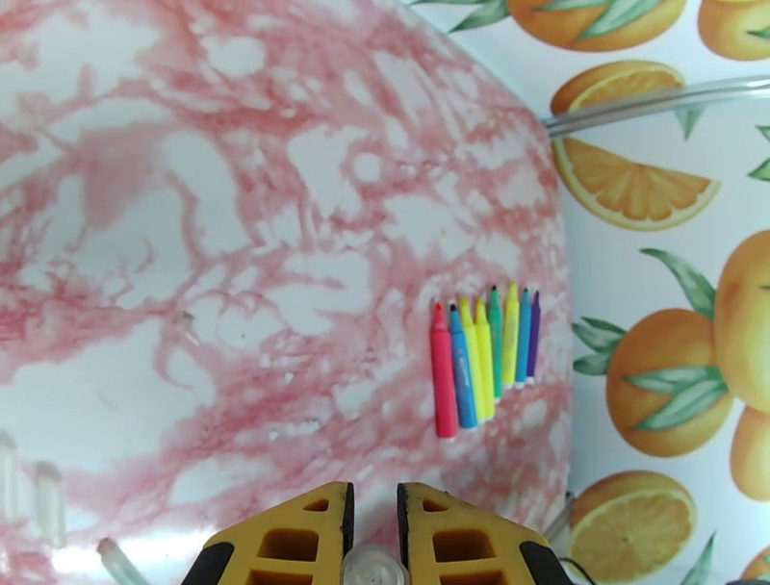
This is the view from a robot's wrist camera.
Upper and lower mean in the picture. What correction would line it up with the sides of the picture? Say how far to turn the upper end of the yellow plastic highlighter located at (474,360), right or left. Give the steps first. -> Ends: upper (463,298); lower (483,421)
Result: turn it right by 9°
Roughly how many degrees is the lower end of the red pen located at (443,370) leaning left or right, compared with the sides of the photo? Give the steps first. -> Ends: lower (447,437); upper (437,303)
Result: right by 4°
